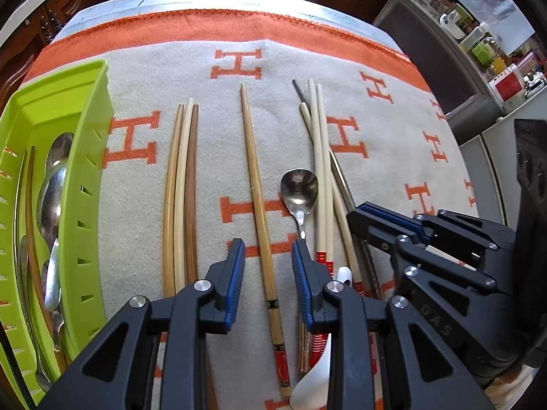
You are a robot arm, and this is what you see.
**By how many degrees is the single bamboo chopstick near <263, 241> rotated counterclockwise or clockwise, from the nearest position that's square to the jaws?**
counterclockwise by 9 degrees

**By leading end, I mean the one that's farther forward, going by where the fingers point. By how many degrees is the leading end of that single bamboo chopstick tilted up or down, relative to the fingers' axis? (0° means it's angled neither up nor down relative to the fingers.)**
up by 58 degrees

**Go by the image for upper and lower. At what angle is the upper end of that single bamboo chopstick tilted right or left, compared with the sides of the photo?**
left by 8 degrees

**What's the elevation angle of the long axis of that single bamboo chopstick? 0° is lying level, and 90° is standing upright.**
1 degree

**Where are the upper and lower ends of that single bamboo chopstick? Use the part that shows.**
<242, 83> and <287, 396>

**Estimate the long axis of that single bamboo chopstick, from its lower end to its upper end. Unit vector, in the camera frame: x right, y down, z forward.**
[-0.15, -0.97, 0.21]

